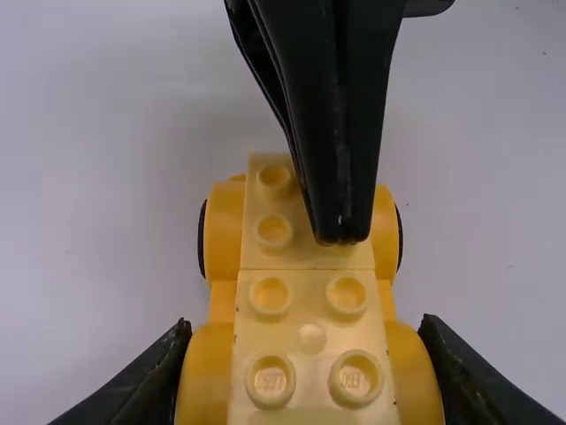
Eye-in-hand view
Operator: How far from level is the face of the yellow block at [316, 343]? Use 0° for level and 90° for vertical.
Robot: 3 deg
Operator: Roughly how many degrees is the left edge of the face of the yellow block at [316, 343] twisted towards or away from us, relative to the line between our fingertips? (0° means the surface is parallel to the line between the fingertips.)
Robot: towards by 4 deg
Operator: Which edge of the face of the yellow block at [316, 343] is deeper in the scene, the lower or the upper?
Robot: upper
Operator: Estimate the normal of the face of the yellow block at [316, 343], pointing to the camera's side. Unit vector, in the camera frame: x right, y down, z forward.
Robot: [0.04, -0.56, -0.83]
